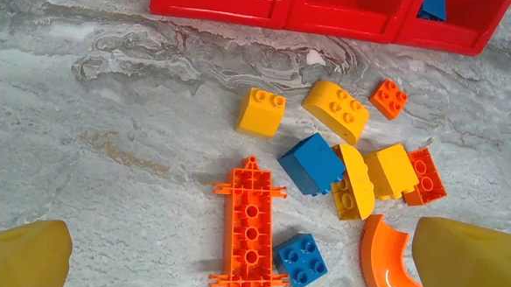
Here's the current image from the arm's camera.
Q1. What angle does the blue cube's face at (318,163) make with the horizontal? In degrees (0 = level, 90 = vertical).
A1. 1°

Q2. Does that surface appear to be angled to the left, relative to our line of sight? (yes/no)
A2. no

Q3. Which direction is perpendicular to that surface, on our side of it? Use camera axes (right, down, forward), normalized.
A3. (0.33, -0.21, -0.92)

